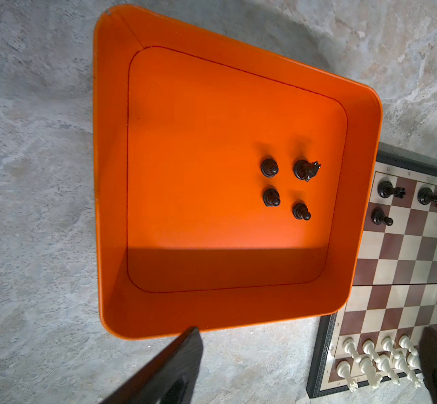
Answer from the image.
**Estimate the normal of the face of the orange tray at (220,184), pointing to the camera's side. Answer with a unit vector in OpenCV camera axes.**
[0.02, 0.19, -0.98]

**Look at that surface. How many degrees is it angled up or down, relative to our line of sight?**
7 degrees down

